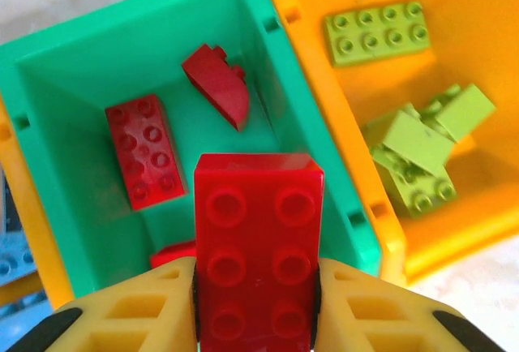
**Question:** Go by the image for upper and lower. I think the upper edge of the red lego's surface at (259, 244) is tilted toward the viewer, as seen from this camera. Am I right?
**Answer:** Yes

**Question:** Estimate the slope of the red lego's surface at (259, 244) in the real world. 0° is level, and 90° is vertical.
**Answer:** 14 degrees

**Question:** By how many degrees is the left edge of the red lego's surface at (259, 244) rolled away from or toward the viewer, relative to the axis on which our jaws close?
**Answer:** 2 degrees toward

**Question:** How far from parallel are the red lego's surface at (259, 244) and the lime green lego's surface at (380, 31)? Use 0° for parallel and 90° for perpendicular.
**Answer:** 11 degrees

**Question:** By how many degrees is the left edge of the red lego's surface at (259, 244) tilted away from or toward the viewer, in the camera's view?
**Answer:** 3 degrees toward

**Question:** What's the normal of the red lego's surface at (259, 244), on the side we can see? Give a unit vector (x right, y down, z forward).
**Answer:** (0.04, 0.22, -0.97)

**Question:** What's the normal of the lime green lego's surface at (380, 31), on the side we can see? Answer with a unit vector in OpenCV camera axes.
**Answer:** (0.02, 0.03, -1.00)

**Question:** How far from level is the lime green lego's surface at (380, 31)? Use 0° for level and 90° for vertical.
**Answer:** 3 degrees

